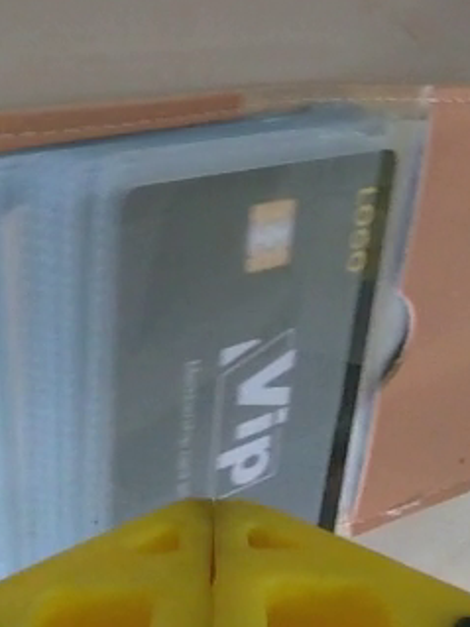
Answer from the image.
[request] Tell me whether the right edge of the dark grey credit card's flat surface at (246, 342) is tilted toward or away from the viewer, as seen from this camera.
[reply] away
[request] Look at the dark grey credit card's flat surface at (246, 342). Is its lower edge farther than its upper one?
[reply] yep
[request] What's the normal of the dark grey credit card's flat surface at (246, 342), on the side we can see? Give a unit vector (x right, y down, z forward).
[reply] x=0.63, y=0.39, z=-0.67
